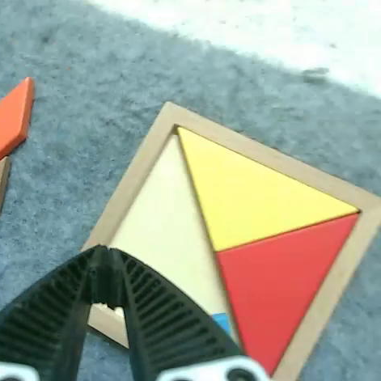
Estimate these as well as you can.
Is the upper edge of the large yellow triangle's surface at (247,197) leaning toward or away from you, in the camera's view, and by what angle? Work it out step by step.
Normal (right, down, forward): x=-0.02, y=-0.14, z=-0.99
Result: 7° away
